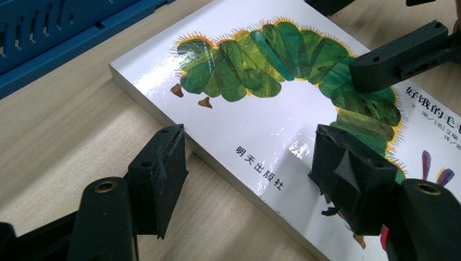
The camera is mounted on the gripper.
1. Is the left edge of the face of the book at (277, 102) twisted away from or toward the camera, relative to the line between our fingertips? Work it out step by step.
Normal (right, down, forward): x=0.22, y=-0.42, z=-0.88
Line between the fingertips: x=1.00, y=0.01, z=0.00
Result: toward
